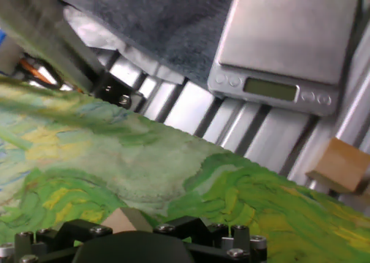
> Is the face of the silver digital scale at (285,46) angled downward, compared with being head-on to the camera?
No.
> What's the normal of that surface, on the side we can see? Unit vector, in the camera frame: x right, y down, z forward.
x=-0.09, y=-0.24, z=-0.97
